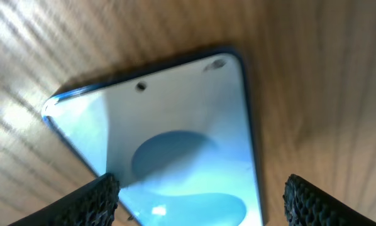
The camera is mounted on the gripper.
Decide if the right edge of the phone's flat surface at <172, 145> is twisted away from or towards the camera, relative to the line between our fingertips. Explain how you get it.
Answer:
Normal (right, down, forward): (0.11, 0.52, -0.85)
Line between the fingertips: (1.00, 0.01, -0.07)
Result: Away from the camera
